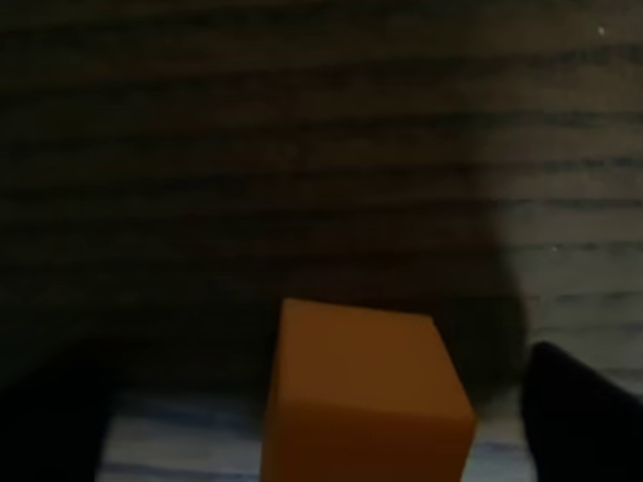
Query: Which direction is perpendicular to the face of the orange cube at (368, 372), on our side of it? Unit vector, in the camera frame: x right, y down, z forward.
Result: x=0.15, y=-0.92, z=-0.36
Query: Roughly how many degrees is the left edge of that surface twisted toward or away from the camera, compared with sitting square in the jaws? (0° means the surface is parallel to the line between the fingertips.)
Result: 9 degrees toward
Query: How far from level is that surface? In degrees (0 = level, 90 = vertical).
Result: 89 degrees
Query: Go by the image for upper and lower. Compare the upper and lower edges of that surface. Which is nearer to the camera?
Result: lower
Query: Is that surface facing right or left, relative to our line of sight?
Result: right
